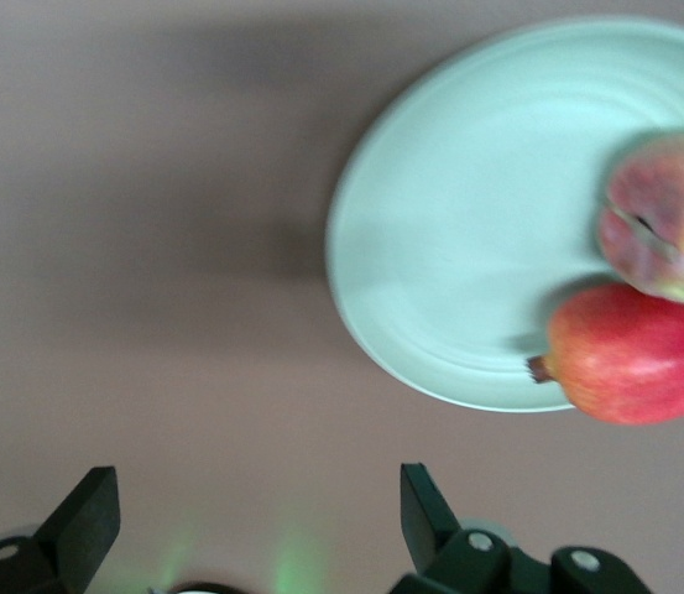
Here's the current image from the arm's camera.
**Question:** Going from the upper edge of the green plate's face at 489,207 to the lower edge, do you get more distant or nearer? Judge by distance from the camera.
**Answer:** More distant.

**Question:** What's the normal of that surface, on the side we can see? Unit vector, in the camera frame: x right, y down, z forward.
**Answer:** (-0.05, 0.51, -0.86)

